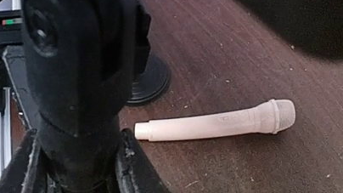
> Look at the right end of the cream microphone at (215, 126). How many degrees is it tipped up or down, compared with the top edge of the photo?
7 degrees up
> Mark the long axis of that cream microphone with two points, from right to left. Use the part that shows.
(295, 112) and (135, 132)
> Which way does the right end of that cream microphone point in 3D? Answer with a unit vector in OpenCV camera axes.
(0.99, -0.07, -0.10)
